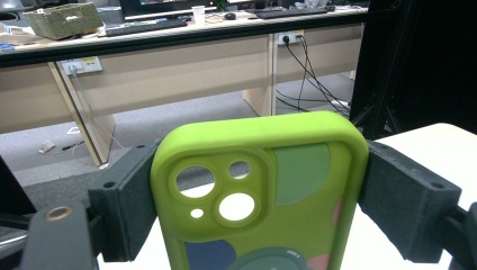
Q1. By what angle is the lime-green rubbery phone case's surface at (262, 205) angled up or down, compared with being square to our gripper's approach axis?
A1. Down by 4 degrees.

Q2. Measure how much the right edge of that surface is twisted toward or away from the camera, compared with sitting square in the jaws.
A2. Away by 6 degrees.

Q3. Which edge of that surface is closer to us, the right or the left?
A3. Left.

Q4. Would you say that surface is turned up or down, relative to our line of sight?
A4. Down.

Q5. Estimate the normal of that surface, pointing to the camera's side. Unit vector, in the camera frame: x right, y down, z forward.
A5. x=0.11, y=0.36, z=-0.93

